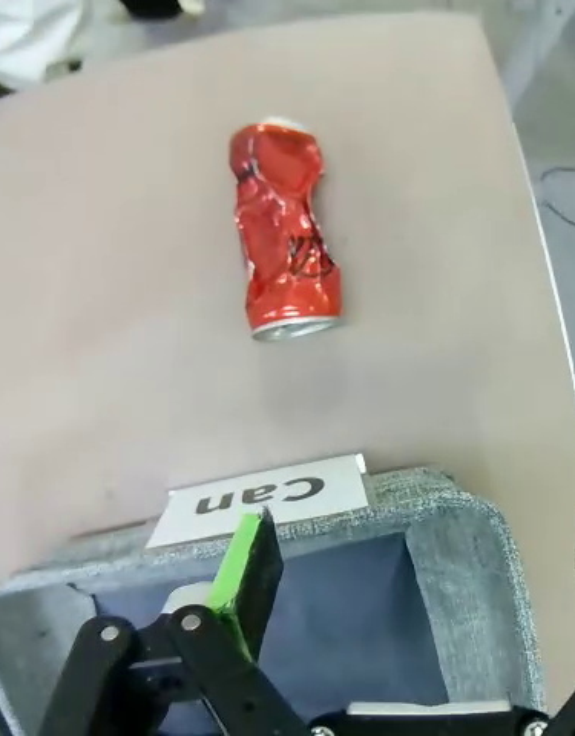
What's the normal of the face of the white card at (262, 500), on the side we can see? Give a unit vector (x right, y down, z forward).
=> (-0.22, -0.97, -0.13)
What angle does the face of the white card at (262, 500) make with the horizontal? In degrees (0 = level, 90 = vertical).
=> 76°
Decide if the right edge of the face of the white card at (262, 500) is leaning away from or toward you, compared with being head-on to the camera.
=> toward
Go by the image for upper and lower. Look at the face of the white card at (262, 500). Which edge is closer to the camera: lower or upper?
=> lower
